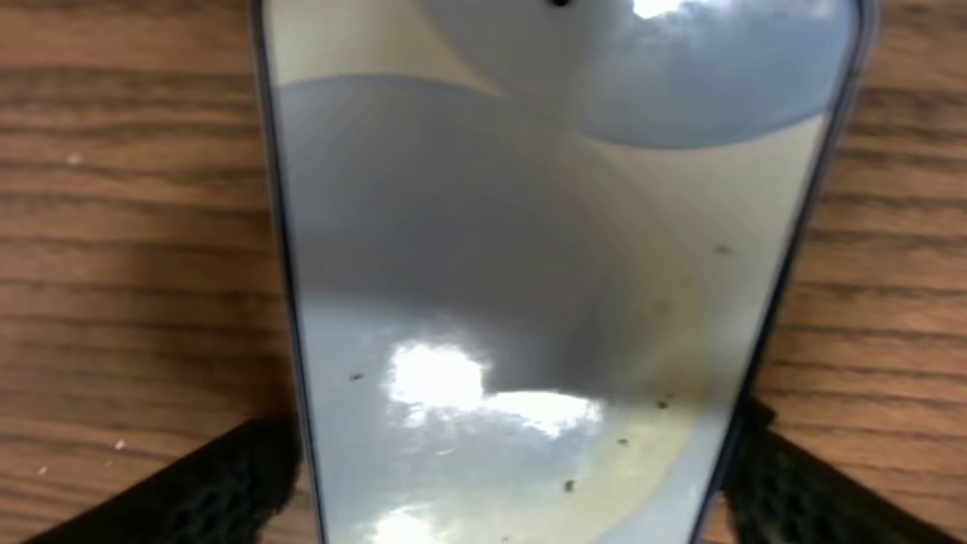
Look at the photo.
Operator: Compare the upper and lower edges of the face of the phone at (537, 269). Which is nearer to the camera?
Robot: Upper.
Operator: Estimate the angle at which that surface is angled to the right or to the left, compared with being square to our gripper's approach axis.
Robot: Left by 2 degrees.
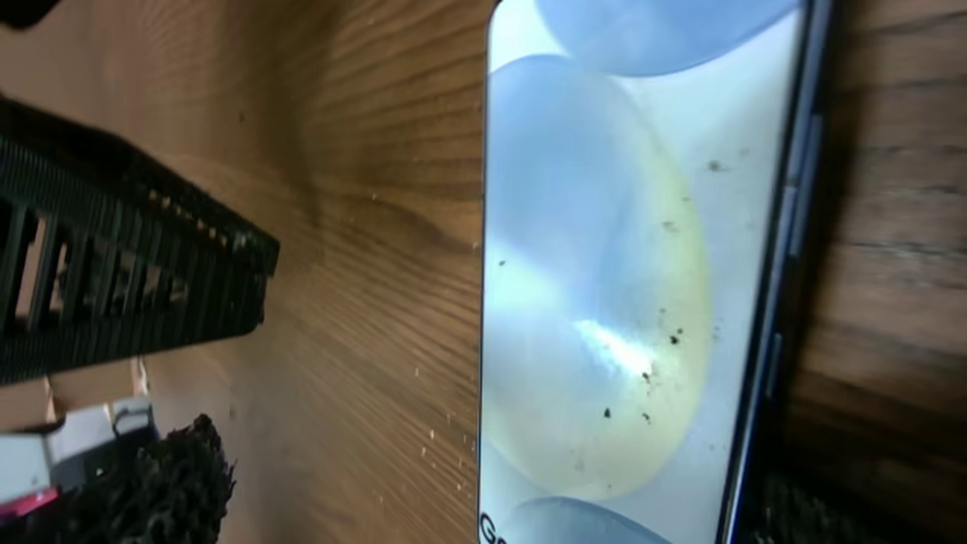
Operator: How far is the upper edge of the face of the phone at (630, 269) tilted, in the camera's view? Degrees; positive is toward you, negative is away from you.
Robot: 10
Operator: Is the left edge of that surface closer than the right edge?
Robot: No.
